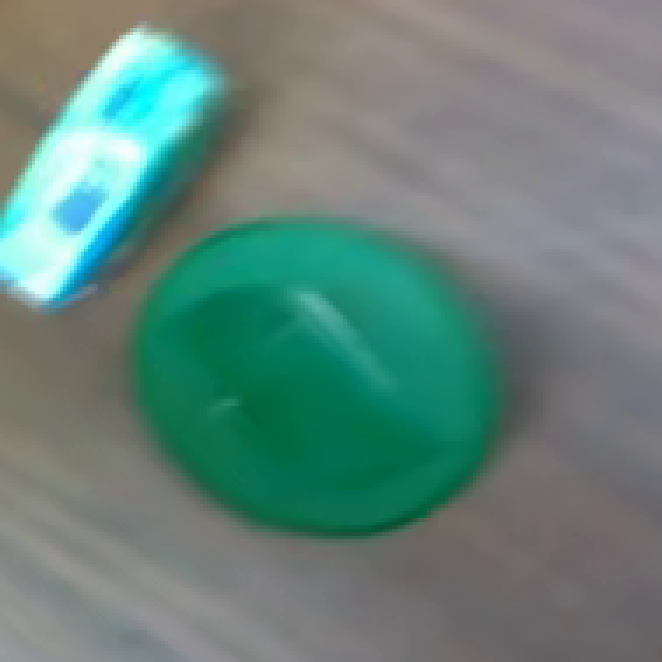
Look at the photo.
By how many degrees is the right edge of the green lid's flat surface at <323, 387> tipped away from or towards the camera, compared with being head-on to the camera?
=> towards by 7 deg
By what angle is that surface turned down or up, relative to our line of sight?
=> down by 3 deg
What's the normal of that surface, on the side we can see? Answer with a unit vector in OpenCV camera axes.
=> x=-0.12, y=0.02, z=-0.99
